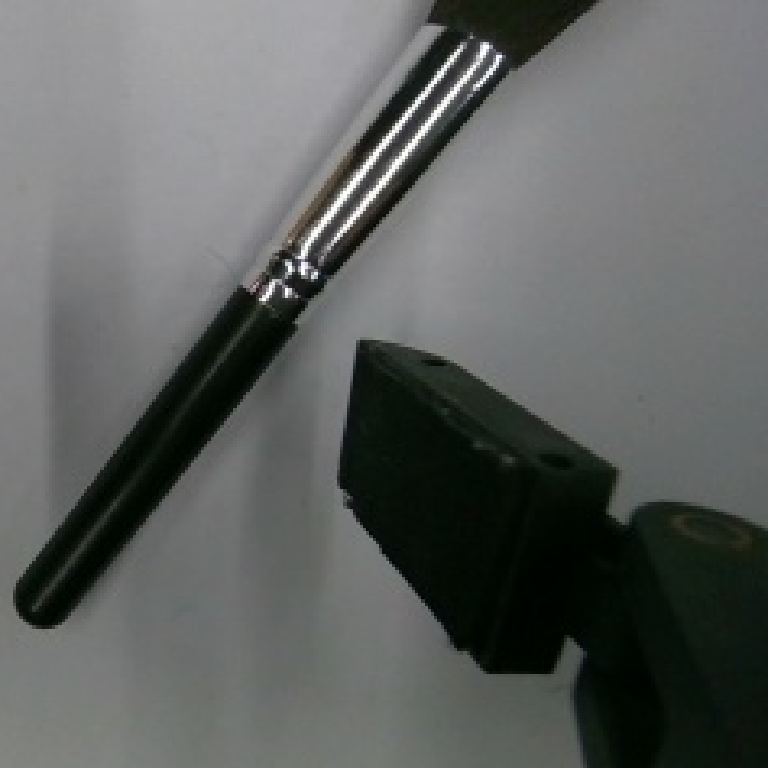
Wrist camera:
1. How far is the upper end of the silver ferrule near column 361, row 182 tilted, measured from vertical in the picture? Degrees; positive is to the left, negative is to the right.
-37
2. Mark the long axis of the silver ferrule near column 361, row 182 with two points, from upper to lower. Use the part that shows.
column 474, row 35 and column 267, row 306
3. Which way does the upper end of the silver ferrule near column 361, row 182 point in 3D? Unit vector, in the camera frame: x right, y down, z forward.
x=0.62, y=-0.79, z=-0.03
